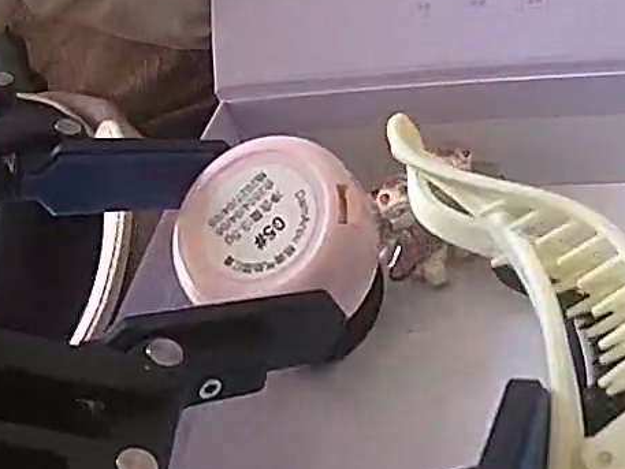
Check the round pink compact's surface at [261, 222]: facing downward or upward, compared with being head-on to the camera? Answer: Upward
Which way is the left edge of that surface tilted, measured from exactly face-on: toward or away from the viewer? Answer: Away from the viewer
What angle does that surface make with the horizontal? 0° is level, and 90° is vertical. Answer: 14 degrees
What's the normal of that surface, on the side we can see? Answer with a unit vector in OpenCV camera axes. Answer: [-0.33, -0.44, -0.83]
